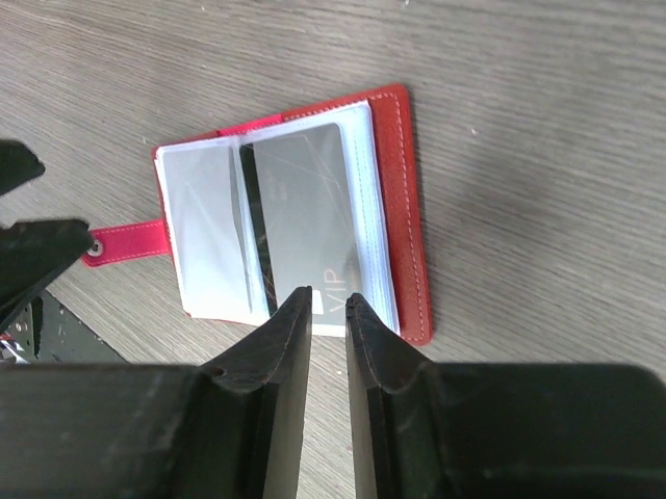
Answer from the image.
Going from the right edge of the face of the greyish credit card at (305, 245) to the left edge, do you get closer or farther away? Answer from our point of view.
farther away
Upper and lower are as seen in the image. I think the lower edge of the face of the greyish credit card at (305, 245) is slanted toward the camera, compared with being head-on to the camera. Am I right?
nope
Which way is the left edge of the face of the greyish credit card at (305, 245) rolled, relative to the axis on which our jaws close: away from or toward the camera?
away from the camera
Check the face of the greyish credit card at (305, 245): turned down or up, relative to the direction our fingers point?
up
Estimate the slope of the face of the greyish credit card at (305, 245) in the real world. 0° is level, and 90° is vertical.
6°
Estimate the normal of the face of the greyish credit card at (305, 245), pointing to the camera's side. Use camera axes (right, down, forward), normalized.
[-0.48, 0.32, -0.82]
